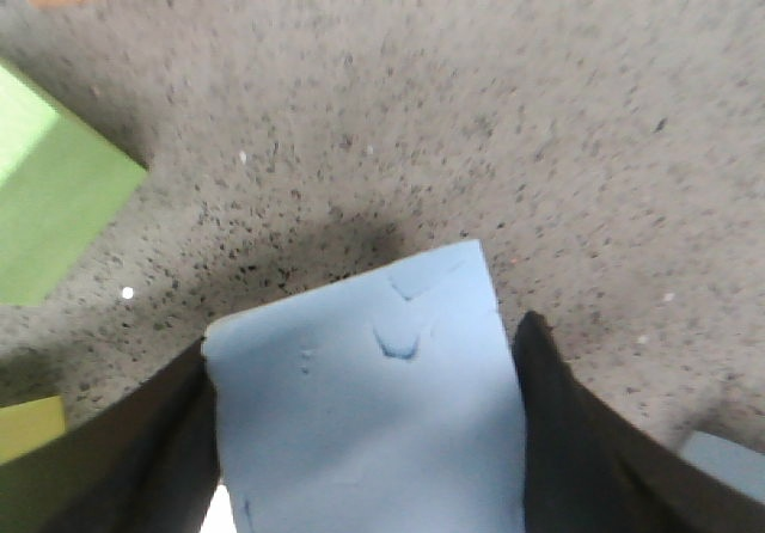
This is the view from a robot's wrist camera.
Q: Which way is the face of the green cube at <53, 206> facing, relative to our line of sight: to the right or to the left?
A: Right
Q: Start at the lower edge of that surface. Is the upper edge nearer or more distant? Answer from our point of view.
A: Nearer
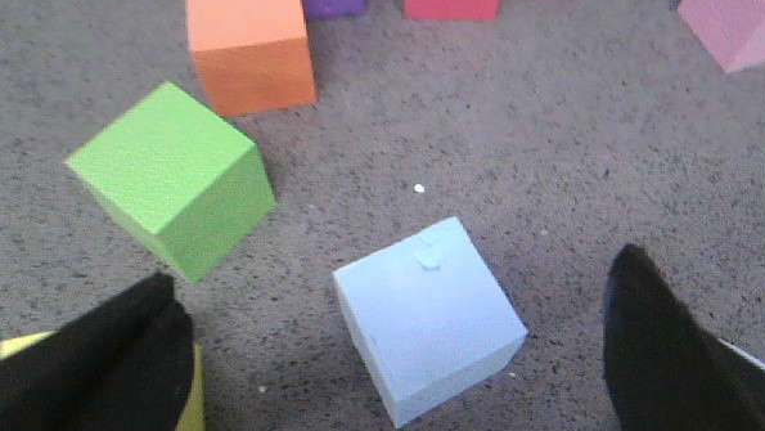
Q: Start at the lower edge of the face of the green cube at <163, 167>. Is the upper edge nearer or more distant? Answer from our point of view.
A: More distant
